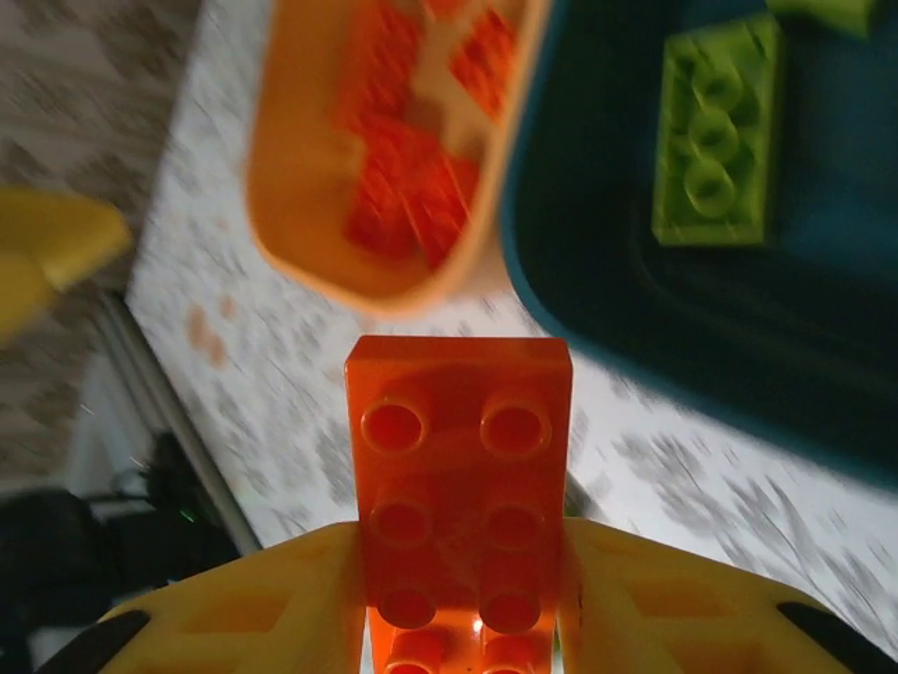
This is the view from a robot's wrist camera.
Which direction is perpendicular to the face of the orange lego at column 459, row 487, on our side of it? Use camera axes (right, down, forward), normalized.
[-0.03, 0.27, -0.96]
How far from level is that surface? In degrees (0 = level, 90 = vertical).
42°
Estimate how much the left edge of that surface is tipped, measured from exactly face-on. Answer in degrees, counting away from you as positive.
1
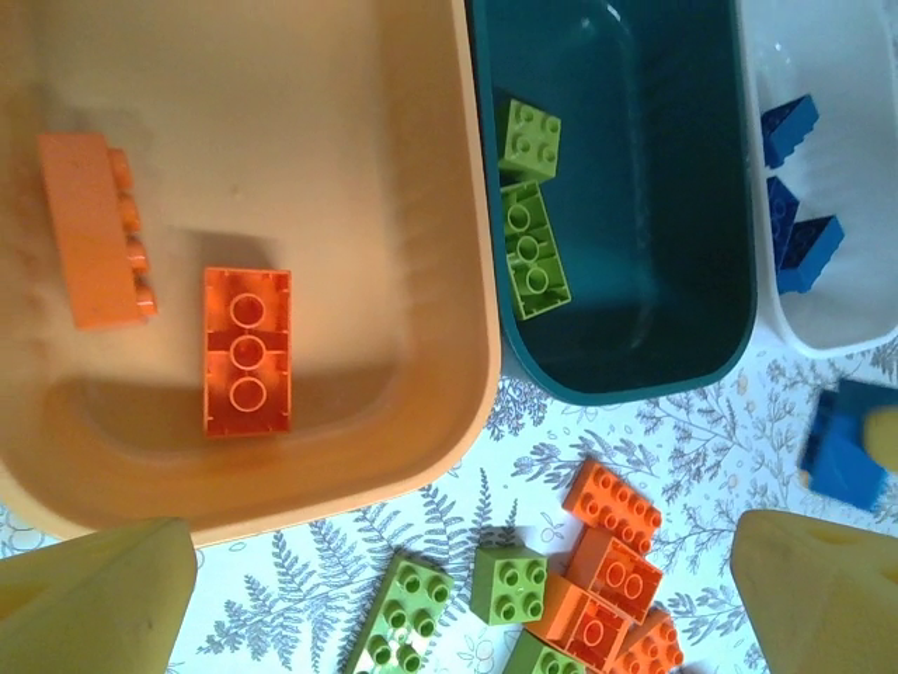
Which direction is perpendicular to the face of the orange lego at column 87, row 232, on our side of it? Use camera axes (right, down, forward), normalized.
[0.46, -0.03, -0.89]
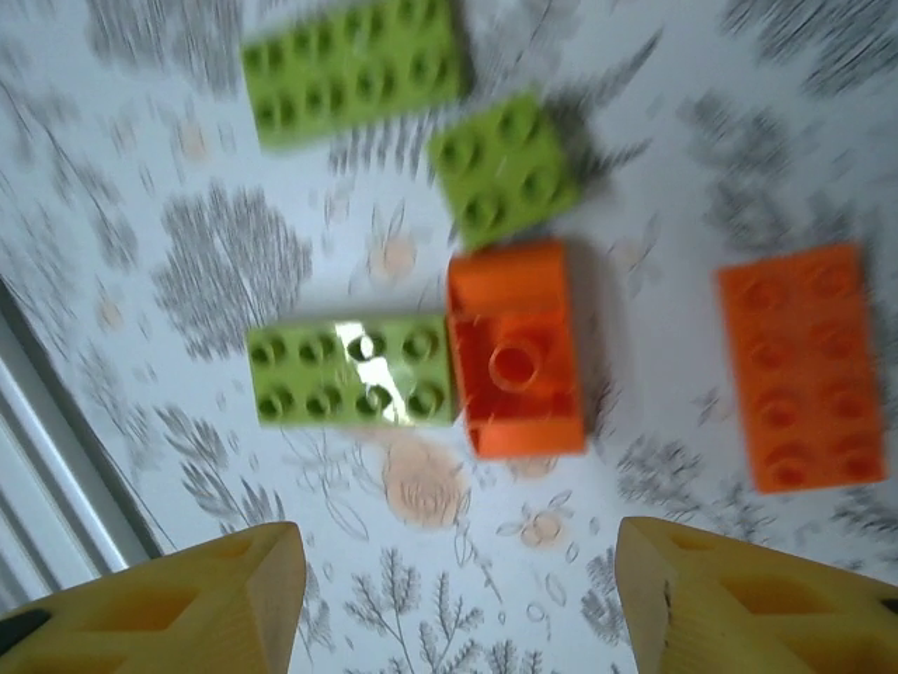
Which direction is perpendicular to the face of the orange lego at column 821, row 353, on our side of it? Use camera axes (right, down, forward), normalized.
[-0.24, 0.13, -0.96]
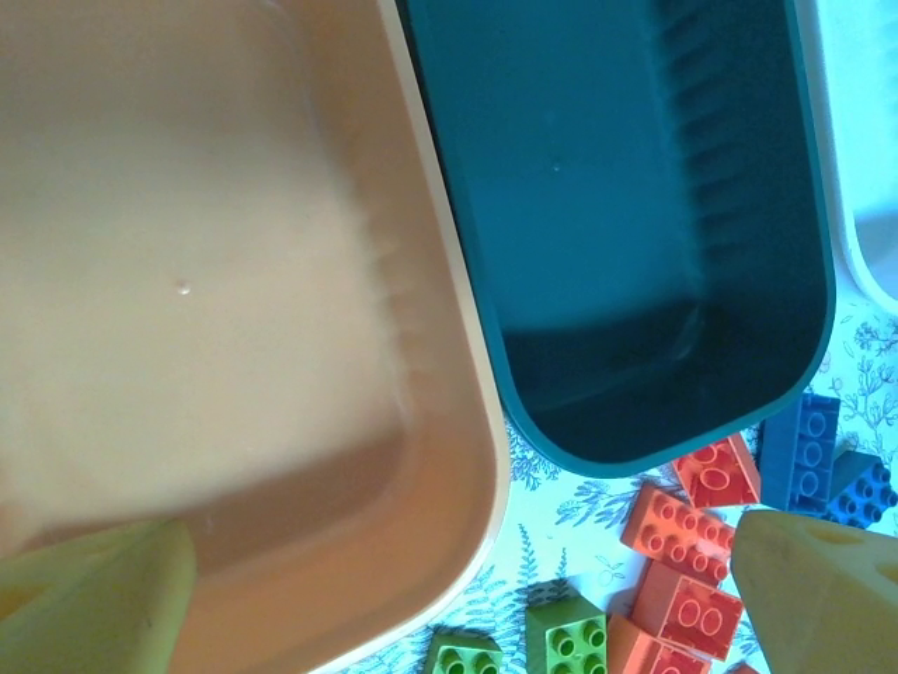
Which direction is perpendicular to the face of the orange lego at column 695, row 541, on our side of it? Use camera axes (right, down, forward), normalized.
[0.31, 0.01, -0.95]
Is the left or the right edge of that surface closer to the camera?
left
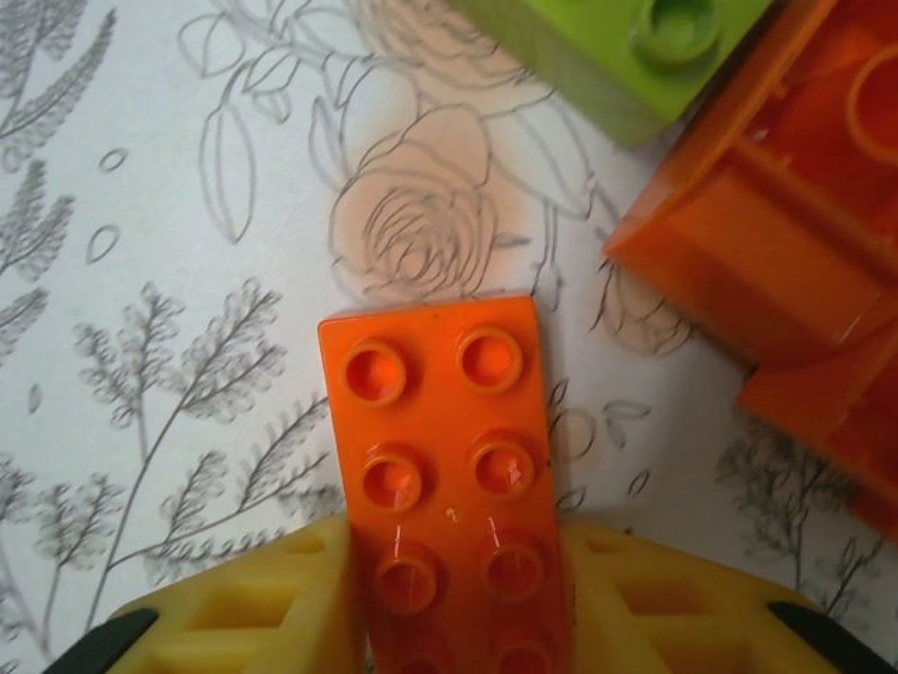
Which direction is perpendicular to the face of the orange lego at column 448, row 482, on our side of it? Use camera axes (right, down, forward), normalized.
[0.00, 0.13, -0.99]
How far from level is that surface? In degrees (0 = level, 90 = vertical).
2°
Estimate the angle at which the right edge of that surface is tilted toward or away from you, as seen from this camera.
0°
